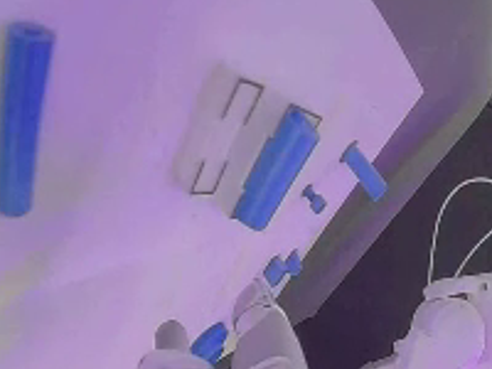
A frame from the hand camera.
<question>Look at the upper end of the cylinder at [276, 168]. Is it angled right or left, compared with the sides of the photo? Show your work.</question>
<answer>Ends: upper [310, 112]; lower [244, 224]
Result: Right.</answer>
